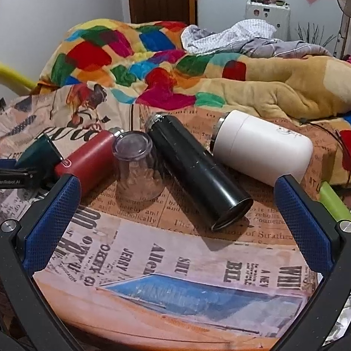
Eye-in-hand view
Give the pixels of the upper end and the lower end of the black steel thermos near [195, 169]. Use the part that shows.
[154, 116] and [236, 222]
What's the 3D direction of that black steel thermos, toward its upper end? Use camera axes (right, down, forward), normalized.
(-0.47, -0.69, 0.55)
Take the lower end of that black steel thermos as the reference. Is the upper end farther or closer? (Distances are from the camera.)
farther
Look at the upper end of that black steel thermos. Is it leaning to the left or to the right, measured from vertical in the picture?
left
